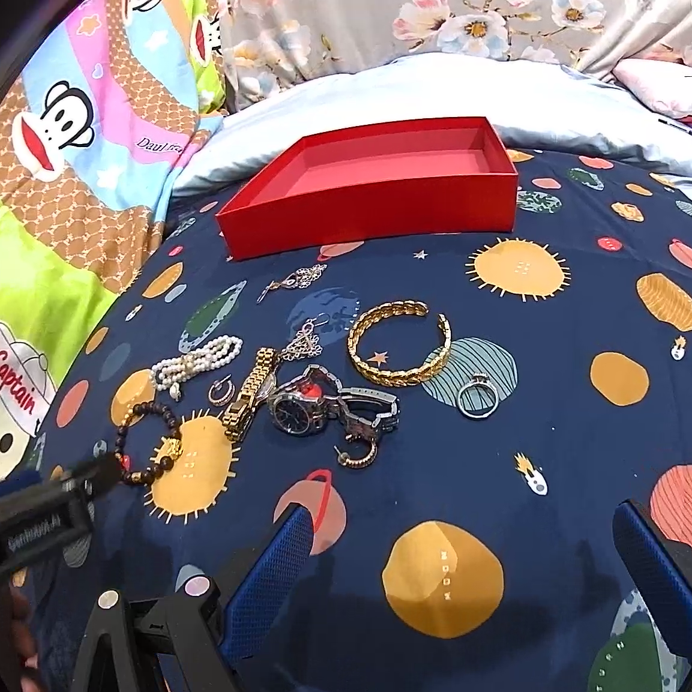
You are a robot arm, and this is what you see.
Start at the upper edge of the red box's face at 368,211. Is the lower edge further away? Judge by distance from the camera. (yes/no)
yes

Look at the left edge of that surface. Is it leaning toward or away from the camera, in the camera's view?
away from the camera

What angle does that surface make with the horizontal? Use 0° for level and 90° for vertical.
88 deg

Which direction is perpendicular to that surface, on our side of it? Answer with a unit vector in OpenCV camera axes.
[-0.14, 0.75, -0.65]

